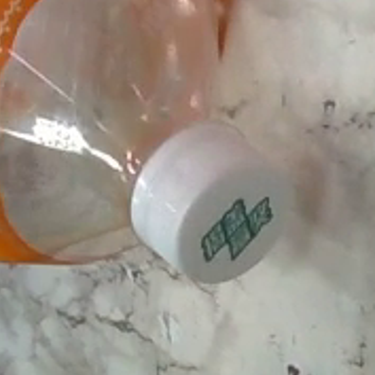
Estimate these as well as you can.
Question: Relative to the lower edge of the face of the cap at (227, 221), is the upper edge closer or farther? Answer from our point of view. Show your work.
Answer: Normal (right, down, forward): x=0.53, y=0.46, z=-0.71
Result: Closer

